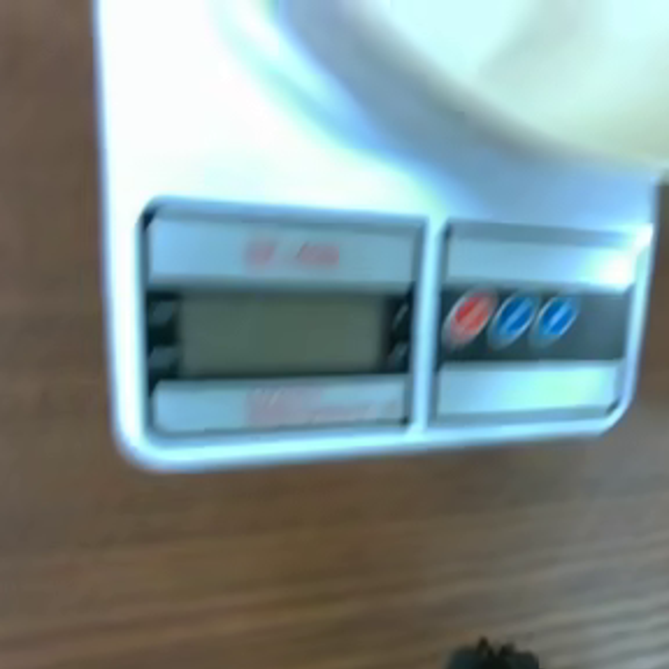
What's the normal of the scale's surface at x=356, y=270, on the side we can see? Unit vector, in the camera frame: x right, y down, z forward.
x=0.30, y=0.16, z=-0.94
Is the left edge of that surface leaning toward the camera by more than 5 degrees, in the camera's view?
yes
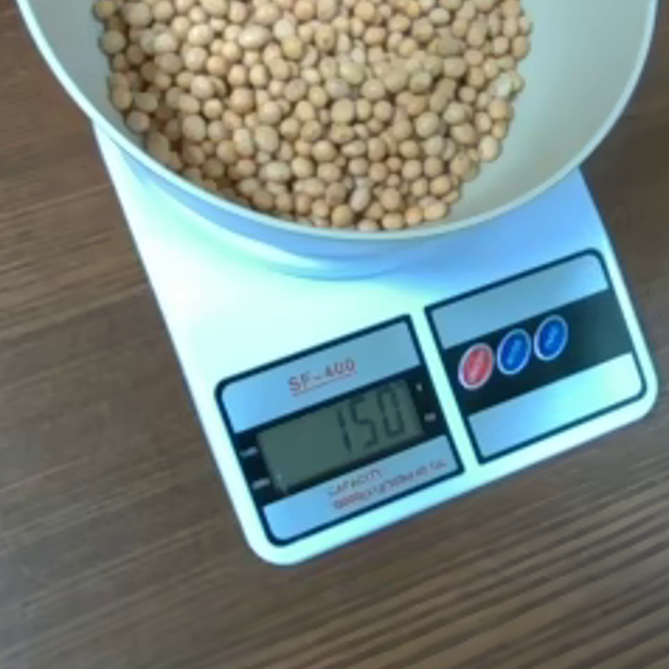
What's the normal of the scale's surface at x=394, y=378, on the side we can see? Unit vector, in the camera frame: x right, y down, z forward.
x=0.17, y=-0.08, z=-0.98
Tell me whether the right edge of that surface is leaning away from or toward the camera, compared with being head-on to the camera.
away from the camera
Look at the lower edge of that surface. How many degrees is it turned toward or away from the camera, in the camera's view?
toward the camera by 2 degrees
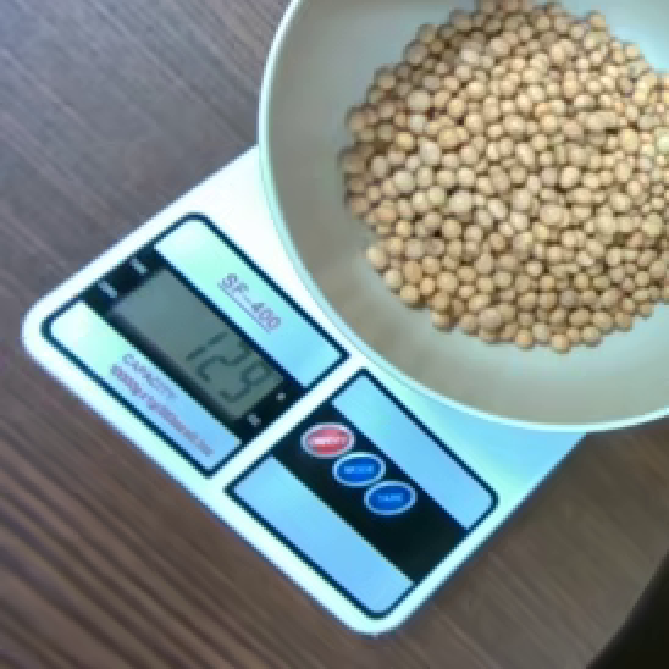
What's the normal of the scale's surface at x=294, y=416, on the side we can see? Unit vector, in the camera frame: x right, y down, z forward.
x=-0.15, y=0.06, z=-0.99
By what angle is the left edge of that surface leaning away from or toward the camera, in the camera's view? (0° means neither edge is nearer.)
away from the camera by 11 degrees
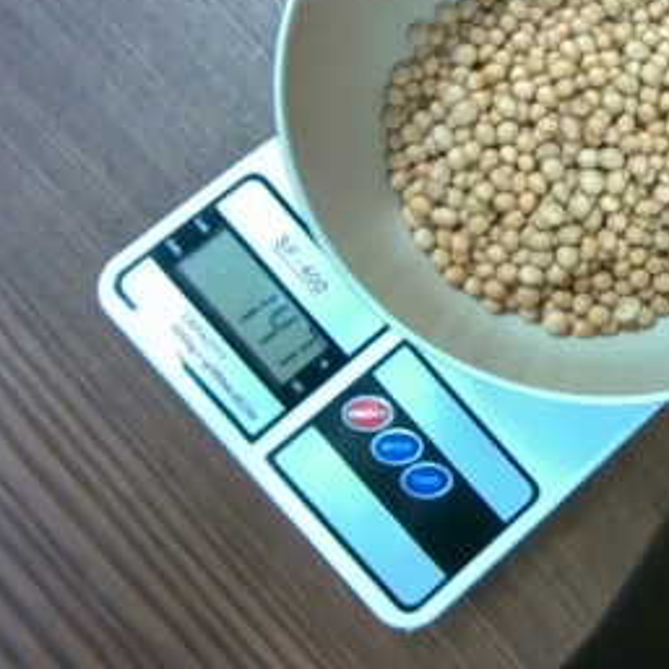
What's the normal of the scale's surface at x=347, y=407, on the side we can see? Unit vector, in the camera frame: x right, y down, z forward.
x=-0.31, y=0.02, z=-0.95
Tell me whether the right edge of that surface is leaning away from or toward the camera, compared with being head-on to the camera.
toward the camera
